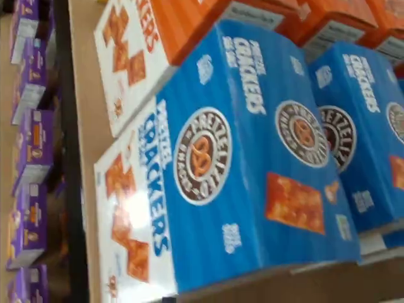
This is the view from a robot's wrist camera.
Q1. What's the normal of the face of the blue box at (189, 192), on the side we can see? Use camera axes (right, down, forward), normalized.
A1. x=-0.83, y=-0.14, z=-0.55

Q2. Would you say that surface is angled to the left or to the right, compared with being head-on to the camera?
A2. Left.

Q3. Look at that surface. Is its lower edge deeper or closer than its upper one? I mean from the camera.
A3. Closer.

